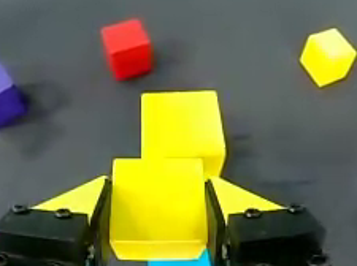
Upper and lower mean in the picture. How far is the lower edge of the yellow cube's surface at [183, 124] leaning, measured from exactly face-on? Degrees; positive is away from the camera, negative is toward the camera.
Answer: -30
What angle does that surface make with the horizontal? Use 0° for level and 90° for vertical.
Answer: 3°.
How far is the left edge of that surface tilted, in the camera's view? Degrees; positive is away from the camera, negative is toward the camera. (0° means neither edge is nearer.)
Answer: -1
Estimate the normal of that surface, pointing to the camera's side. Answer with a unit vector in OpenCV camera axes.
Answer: [0.00, -0.48, -0.88]
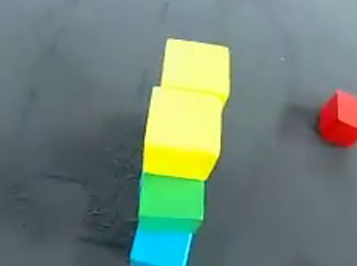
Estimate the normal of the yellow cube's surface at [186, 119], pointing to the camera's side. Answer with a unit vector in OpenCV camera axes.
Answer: [0.11, -0.47, -0.87]
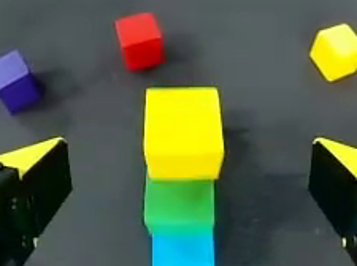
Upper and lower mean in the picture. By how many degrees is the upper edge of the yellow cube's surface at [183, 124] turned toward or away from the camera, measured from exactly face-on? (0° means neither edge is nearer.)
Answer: Away from the camera by 30°.
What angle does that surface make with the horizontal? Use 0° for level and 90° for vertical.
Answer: 0°.
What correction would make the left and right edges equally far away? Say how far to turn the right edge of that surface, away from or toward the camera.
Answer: Turn it away from the camera by 1°.
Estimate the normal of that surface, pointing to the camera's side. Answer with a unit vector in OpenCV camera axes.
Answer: [-0.02, -0.48, -0.87]
